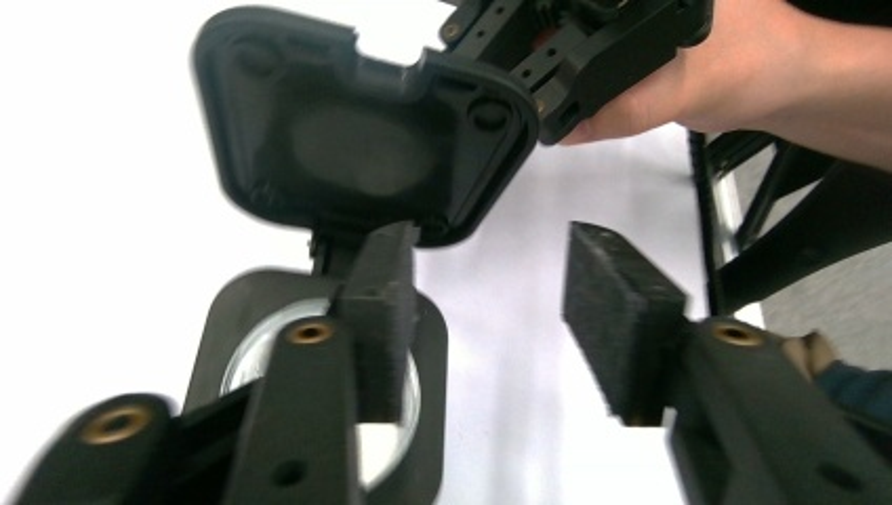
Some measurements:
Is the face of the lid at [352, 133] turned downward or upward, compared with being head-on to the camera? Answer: down
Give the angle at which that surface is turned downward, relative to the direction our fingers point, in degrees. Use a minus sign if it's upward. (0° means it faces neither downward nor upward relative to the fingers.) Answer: 43
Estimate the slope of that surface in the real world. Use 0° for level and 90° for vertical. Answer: 85 deg
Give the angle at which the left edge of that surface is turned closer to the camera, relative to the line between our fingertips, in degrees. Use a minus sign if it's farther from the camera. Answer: -3
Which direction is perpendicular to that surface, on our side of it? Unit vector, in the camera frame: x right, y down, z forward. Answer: x=-0.06, y=0.87, z=-0.50
